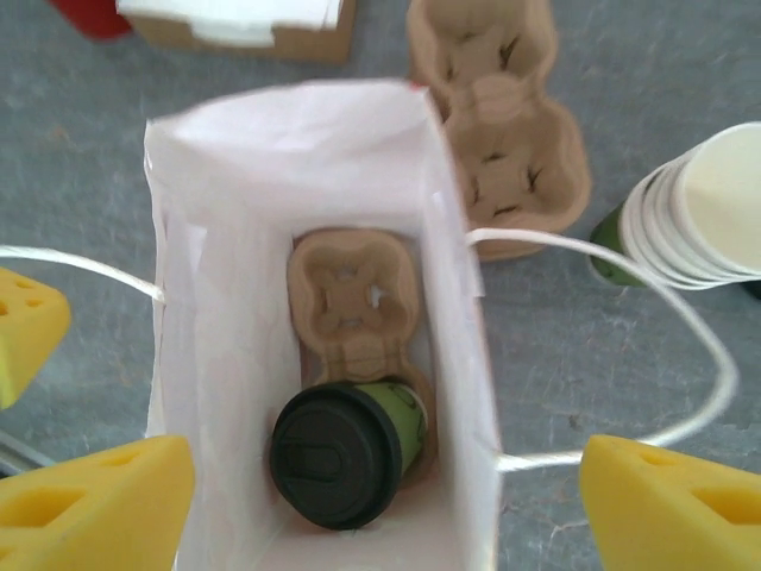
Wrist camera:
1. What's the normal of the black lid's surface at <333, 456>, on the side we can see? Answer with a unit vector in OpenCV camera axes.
(-0.34, -0.06, -0.94)
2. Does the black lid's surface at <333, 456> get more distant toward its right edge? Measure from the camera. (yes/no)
No
